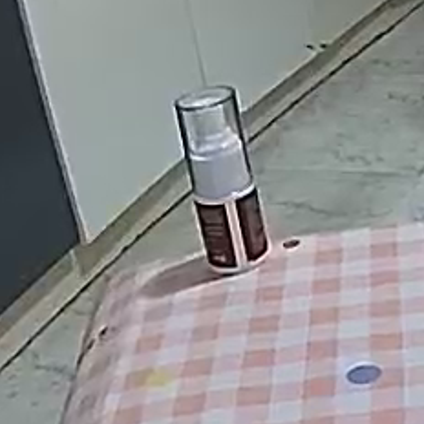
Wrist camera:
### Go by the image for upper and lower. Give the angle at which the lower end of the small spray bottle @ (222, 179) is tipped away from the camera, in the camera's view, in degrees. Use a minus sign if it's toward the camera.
13

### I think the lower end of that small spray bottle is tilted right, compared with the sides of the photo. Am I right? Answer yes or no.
yes

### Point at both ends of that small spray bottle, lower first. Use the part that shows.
(242, 268) and (203, 90)

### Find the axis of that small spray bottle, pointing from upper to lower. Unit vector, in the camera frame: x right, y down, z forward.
x=0.23, y=0.94, z=0.24

